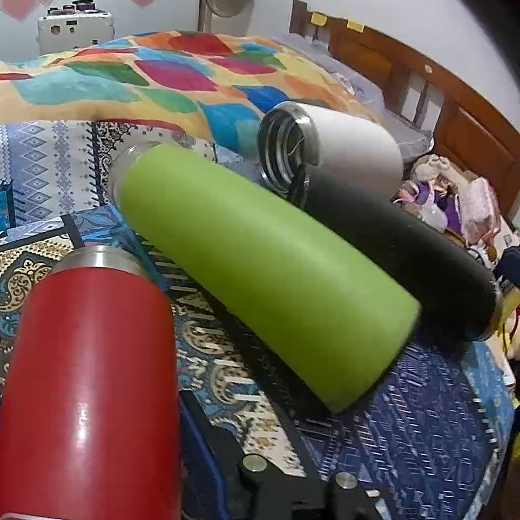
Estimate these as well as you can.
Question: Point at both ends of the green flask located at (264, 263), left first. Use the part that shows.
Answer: (127, 169) and (382, 375)

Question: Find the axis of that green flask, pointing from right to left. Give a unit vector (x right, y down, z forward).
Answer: (-0.76, -0.57, 0.32)

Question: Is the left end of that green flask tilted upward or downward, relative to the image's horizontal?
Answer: Upward.

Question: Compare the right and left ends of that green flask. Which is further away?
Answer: The left end.

